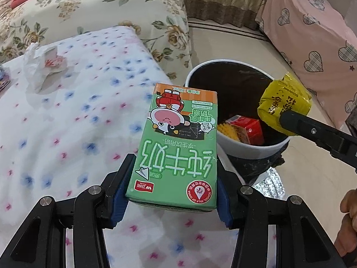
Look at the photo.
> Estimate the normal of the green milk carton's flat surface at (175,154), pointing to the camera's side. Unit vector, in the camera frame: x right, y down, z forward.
[0.13, -0.50, -0.86]
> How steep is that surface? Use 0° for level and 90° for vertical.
4°.
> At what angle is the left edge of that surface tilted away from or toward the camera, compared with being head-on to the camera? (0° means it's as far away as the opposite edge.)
Toward the camera by 8°.
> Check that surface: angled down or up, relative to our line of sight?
Up.
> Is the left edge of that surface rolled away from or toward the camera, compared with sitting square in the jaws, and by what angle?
Toward the camera by 5°.
